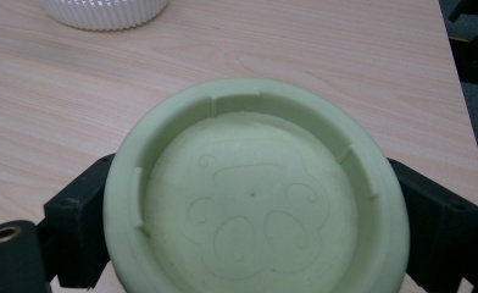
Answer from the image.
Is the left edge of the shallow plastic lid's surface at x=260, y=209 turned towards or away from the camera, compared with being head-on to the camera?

towards

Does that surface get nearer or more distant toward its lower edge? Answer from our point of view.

nearer

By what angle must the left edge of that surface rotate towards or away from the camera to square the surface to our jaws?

turn it away from the camera by 1 deg

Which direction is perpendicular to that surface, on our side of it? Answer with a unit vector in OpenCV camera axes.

x=0.09, y=-0.44, z=-0.89

